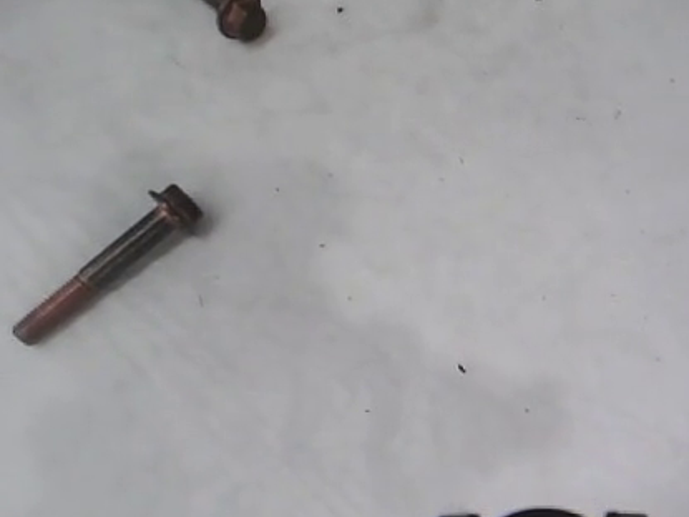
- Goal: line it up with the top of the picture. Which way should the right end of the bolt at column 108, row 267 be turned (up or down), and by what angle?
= turn it 40 degrees down
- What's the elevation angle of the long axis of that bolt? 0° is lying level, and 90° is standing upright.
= 4 degrees
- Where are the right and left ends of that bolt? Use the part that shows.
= column 190, row 199 and column 20, row 340
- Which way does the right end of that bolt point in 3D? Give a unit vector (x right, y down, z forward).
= (0.72, -0.67, 0.14)
